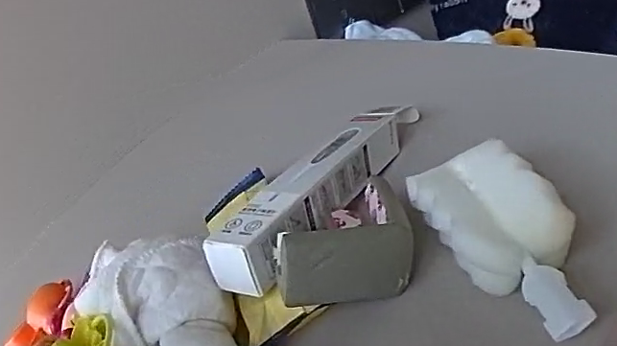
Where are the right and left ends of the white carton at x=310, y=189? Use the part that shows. x=413, y=106 and x=213, y=278
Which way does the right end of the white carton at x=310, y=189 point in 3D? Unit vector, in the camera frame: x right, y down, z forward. x=0.57, y=-0.44, z=0.69
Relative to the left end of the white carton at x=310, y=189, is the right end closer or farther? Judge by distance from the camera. Farther
